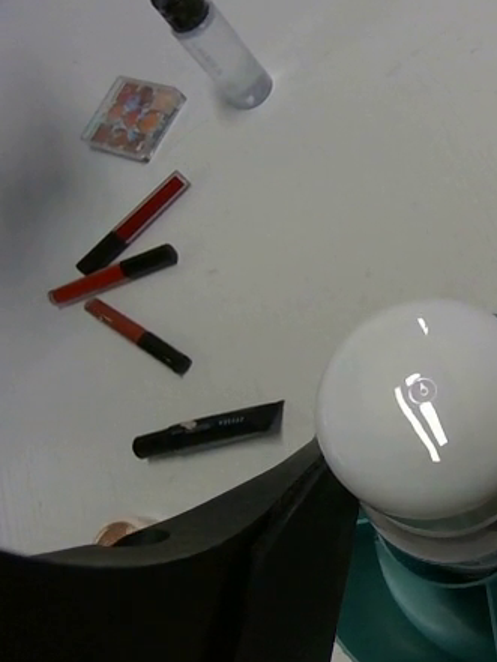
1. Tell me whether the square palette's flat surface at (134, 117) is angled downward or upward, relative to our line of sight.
upward
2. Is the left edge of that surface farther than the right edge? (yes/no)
yes
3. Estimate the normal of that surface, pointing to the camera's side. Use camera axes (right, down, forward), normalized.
(-0.56, -0.37, -0.74)
